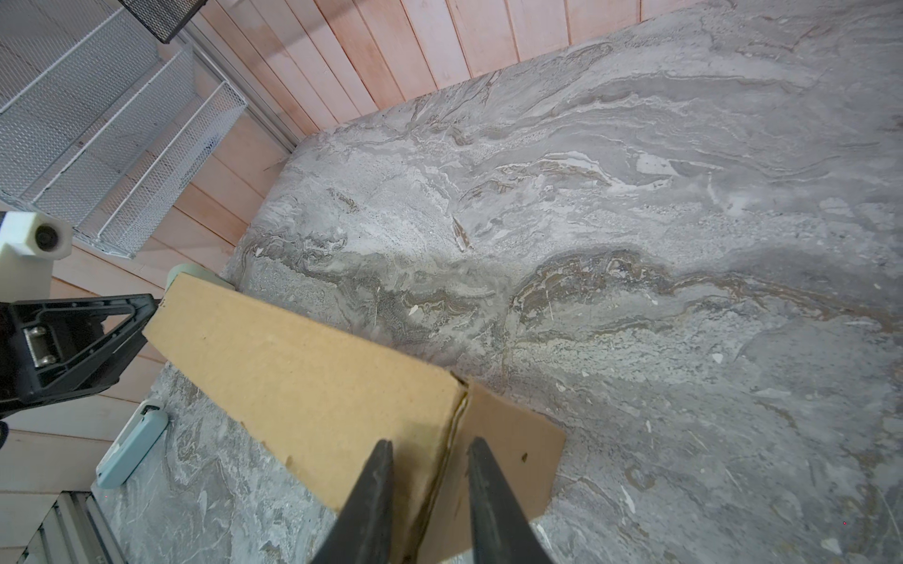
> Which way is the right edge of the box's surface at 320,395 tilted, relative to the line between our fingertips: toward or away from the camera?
toward the camera
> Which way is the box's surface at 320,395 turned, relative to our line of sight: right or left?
left
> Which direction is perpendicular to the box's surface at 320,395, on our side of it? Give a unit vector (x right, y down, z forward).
(-0.47, -0.42, -0.78)
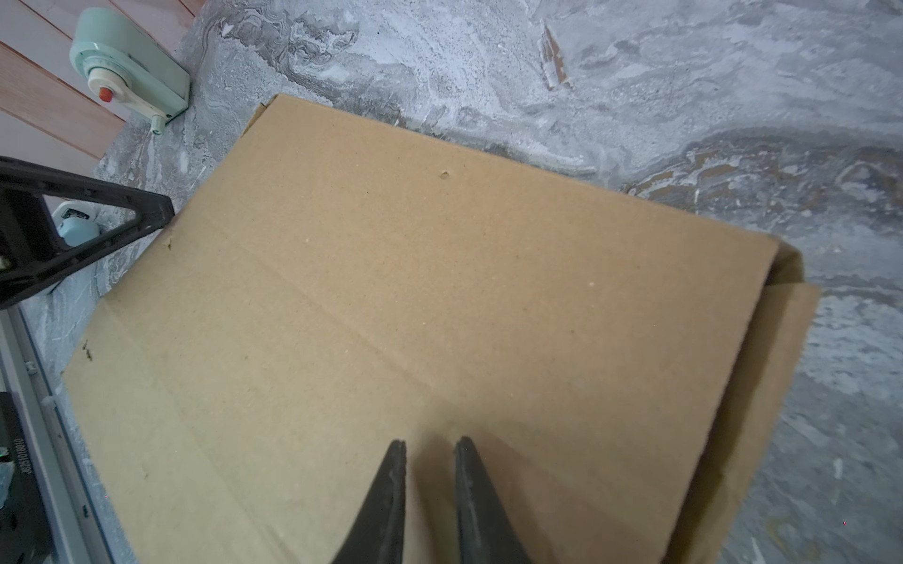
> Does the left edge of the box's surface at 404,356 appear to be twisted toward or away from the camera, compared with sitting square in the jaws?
away from the camera
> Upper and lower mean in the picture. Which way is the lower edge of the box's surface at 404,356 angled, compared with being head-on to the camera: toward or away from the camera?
toward the camera
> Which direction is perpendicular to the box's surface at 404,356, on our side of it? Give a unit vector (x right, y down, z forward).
(-0.27, -0.35, -0.90)
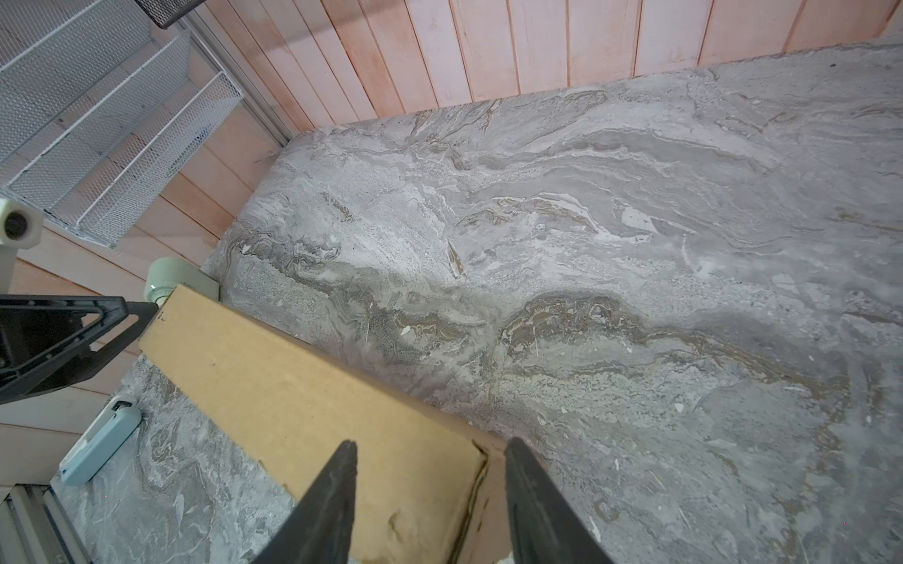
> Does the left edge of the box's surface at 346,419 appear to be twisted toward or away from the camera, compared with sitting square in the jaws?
away from the camera
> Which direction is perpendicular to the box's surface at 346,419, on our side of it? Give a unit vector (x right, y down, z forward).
(-0.33, -0.50, -0.80)
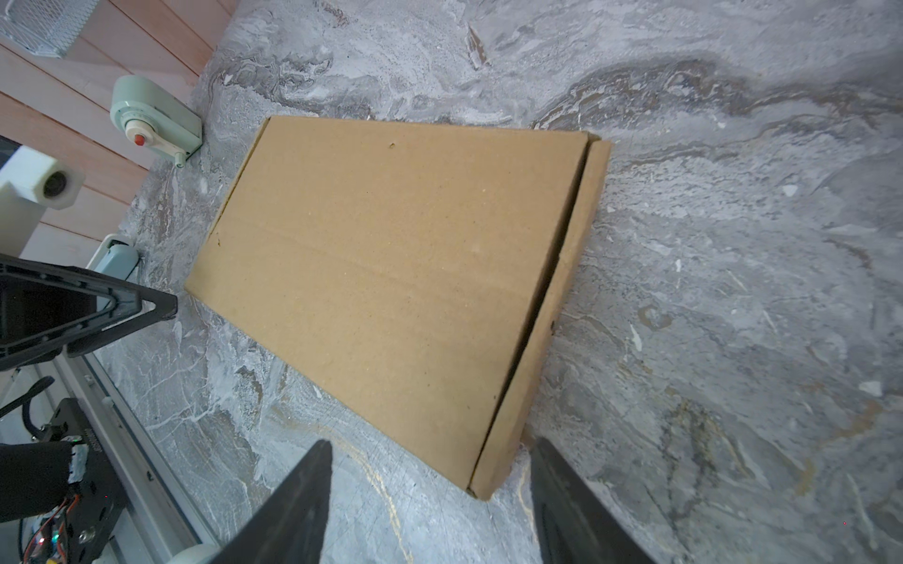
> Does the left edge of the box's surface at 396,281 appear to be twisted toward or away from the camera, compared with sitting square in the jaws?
away from the camera
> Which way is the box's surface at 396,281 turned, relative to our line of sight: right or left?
left
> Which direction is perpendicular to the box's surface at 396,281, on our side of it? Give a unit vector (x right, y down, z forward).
(-0.37, -0.26, -0.89)
